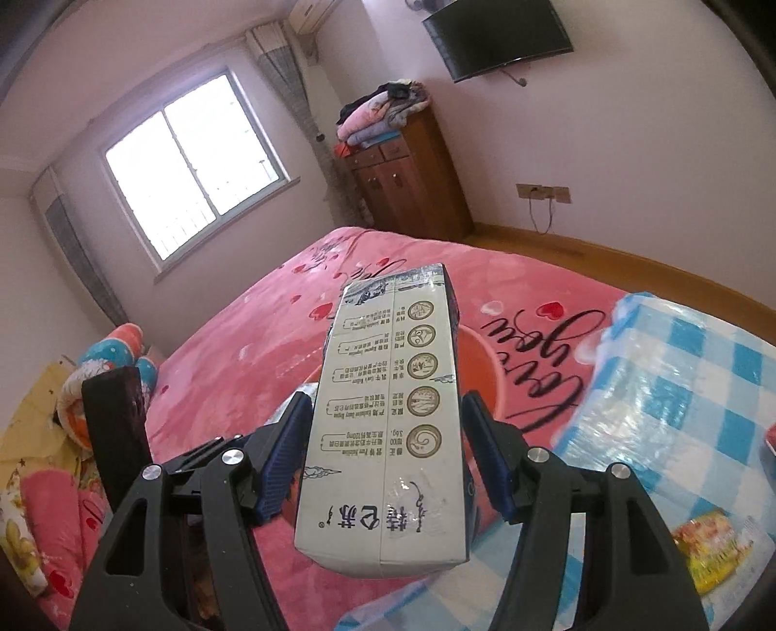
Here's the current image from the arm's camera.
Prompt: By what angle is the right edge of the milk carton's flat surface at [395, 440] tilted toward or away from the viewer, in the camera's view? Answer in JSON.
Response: {"direction": "toward", "degrees": 17}

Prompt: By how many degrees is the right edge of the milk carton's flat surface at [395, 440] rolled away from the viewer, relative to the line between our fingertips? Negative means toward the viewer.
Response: -17

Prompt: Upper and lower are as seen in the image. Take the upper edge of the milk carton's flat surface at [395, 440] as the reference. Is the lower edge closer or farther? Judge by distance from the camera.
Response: closer

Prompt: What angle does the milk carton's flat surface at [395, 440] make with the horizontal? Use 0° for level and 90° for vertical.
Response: 11°

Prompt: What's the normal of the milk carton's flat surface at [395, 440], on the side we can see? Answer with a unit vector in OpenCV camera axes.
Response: x=-0.30, y=-0.67, z=-0.68

